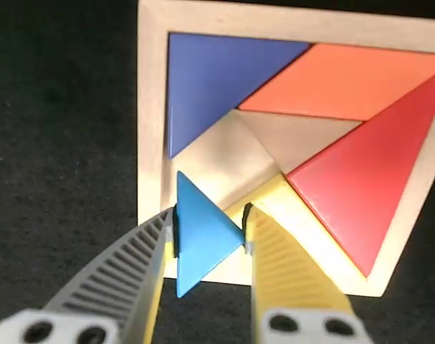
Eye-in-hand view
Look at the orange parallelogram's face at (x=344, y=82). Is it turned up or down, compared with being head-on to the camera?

down

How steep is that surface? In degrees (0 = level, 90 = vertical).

3°

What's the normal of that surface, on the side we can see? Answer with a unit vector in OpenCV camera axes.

(0.01, 0.46, -0.89)

